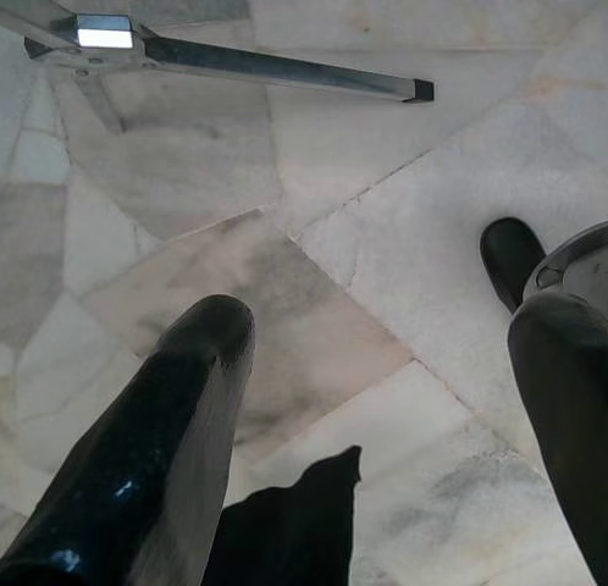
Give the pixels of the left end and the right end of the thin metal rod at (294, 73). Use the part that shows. (144, 51) and (433, 93)
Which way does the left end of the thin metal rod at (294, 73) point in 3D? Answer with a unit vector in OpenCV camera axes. [-0.76, 0.19, -0.62]
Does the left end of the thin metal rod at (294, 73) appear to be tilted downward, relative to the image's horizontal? Nope.
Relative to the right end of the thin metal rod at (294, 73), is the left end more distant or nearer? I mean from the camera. Nearer.
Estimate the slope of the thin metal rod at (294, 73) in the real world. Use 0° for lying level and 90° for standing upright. 56 deg.
